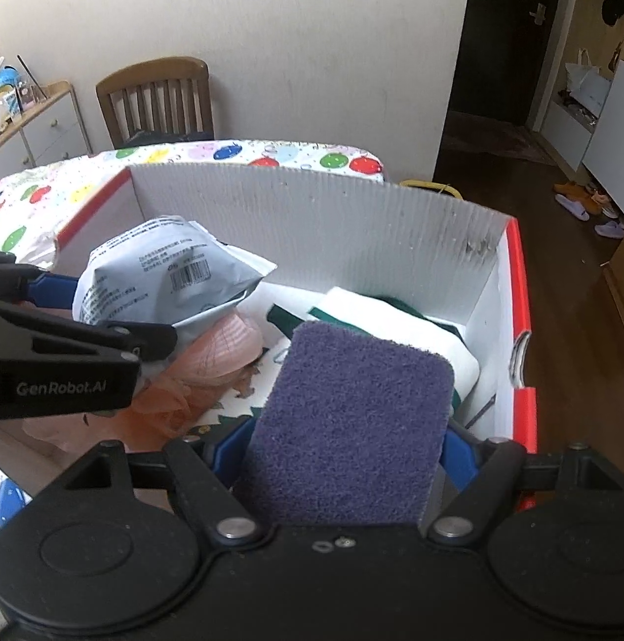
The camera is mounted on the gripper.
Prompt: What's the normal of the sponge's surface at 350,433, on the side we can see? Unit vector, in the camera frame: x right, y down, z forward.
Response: x=-0.03, y=-0.51, z=-0.86

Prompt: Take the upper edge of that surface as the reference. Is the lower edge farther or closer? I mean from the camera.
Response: closer

